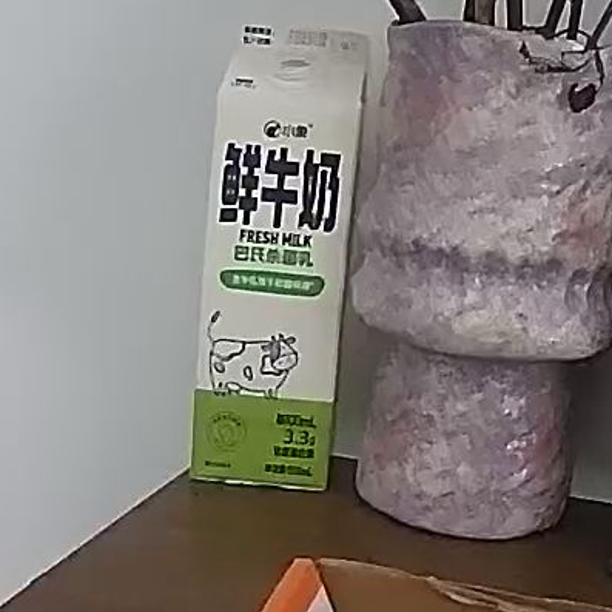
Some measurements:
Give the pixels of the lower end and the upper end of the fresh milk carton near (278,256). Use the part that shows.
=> (259,484) and (303,29)
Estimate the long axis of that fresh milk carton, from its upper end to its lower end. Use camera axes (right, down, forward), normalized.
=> (-0.09, 0.98, 0.17)
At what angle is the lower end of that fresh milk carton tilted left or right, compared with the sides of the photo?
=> Left by 6 degrees.
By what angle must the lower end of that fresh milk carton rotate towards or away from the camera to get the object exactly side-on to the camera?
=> Turn it towards the camera by 8 degrees.
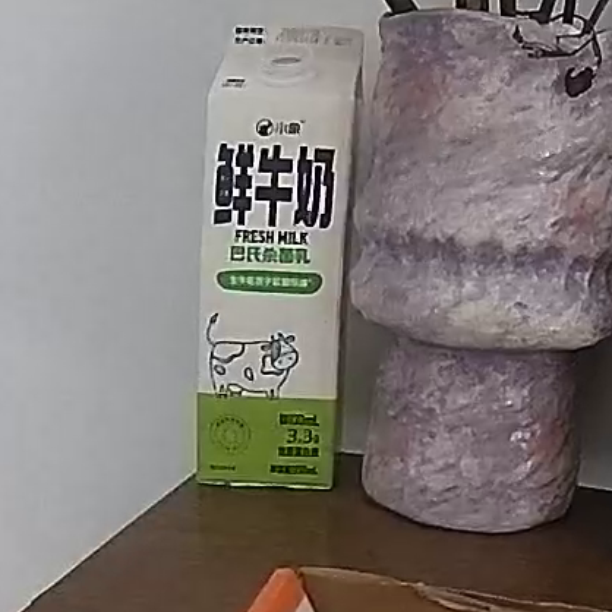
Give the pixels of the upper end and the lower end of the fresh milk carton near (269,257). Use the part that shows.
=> (289,26) and (259,489)
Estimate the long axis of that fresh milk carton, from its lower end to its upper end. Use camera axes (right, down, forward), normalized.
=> (0.05, -0.98, -0.18)
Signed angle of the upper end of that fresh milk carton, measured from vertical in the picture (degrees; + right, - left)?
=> 4
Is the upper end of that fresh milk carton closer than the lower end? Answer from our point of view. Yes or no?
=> Yes.
